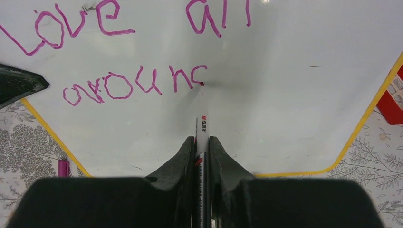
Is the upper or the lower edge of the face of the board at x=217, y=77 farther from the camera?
Lower
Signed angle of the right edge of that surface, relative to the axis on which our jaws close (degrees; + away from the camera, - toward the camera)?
0
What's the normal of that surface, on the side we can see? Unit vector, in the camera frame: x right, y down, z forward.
x=-0.01, y=0.68, z=-0.74
